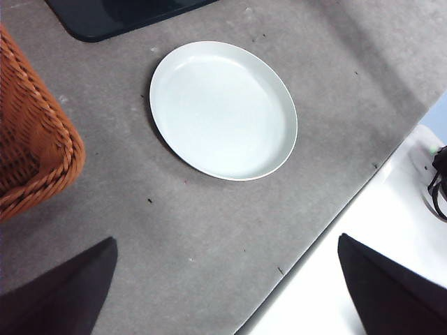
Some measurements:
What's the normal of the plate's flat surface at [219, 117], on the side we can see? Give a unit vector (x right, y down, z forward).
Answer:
(0.35, -0.34, -0.87)
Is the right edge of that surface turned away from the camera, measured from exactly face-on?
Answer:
yes
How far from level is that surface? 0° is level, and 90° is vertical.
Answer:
1°
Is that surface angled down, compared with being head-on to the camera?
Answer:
no
